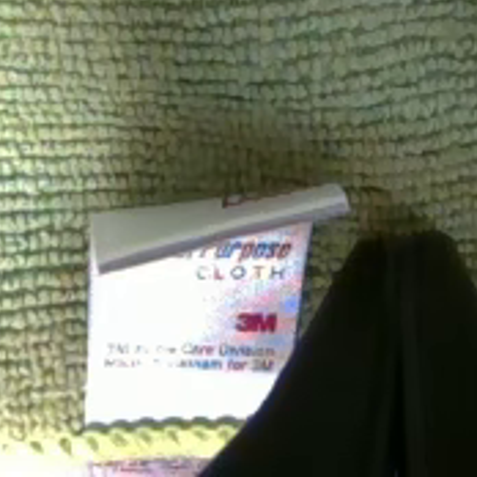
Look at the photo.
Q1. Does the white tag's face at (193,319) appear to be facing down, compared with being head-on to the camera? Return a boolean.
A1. True

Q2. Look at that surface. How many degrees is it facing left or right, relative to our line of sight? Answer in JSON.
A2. {"direction": "left", "degrees": 3}

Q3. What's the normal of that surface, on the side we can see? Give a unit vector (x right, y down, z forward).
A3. [0.00, 0.52, -0.85]

